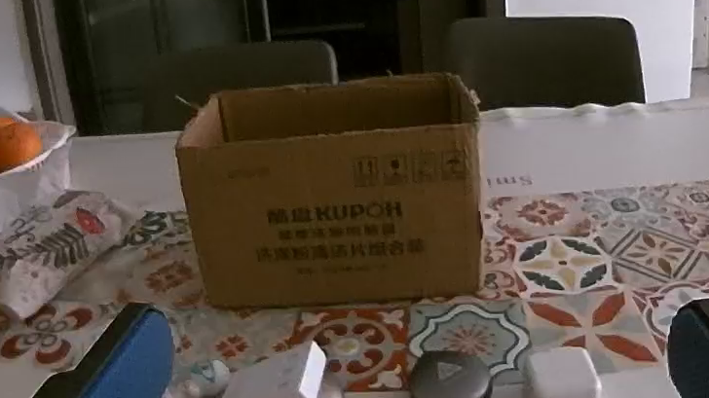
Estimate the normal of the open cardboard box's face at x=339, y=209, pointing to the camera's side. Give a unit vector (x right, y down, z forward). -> x=-0.02, y=0.46, z=-0.89
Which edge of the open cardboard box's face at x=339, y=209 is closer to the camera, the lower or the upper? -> upper
